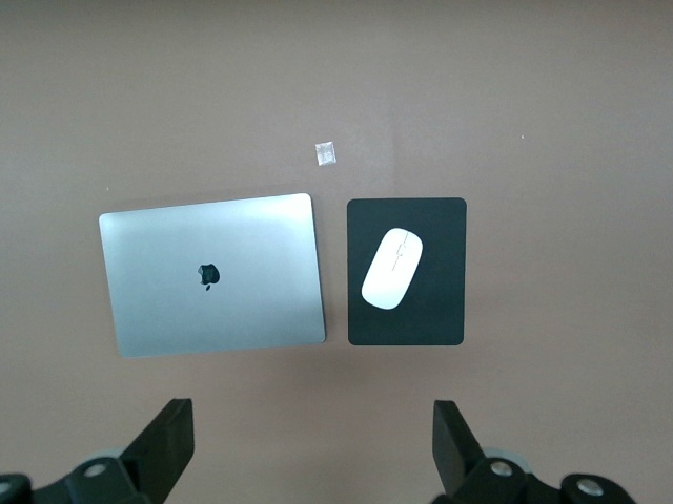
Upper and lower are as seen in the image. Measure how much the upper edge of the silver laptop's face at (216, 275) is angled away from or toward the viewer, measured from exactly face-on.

Toward the viewer by 10°.

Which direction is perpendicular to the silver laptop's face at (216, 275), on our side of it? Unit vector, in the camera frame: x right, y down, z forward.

[-0.06, 0.11, -0.99]

